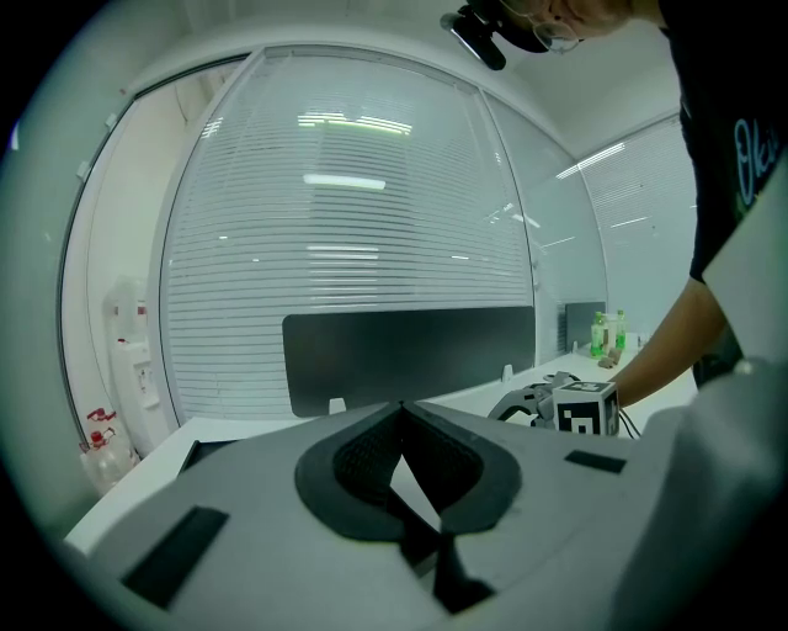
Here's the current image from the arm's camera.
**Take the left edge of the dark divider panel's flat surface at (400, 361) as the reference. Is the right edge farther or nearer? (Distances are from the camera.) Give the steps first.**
Normal (right, down, forward): x=0.29, y=0.02, z=-0.96
Result: Farther.

